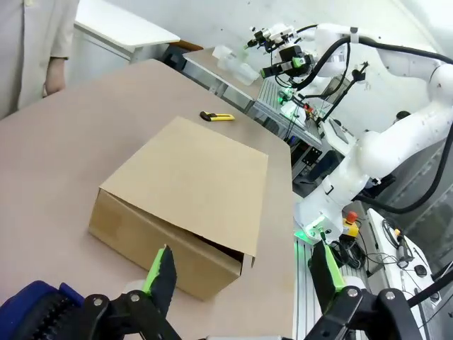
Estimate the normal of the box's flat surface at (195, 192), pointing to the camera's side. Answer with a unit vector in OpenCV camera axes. x=0.37, y=-0.78, z=-0.51
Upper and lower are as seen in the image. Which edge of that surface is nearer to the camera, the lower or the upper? Lower.
